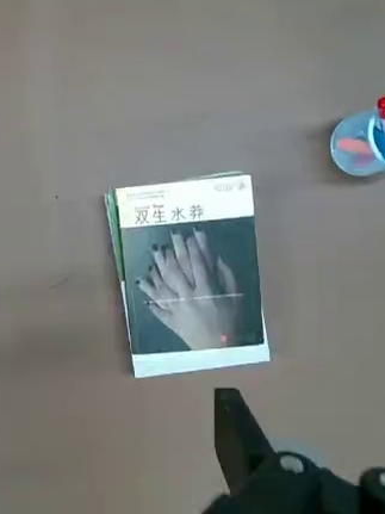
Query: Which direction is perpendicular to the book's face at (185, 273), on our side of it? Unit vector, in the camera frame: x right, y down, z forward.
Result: x=0.12, y=0.15, z=-0.98
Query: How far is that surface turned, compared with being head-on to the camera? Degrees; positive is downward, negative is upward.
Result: 11
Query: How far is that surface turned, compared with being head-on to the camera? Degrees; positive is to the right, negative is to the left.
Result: 6
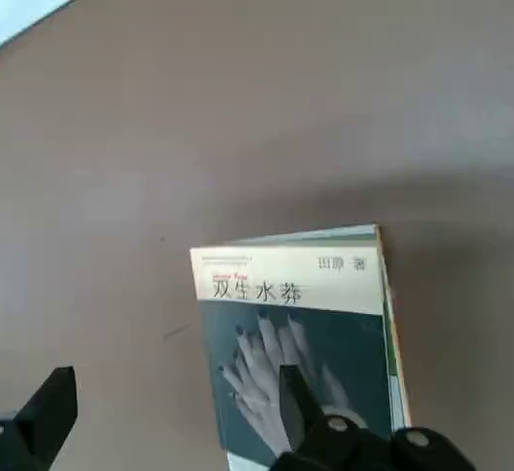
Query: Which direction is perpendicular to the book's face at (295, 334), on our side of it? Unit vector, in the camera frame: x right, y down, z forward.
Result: x=-0.48, y=0.20, z=-0.85
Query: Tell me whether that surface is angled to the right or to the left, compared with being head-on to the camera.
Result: left
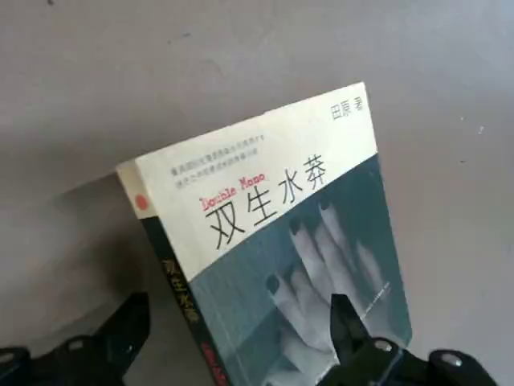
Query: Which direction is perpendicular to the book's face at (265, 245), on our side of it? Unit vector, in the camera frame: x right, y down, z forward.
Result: x=0.67, y=-0.04, z=-0.74
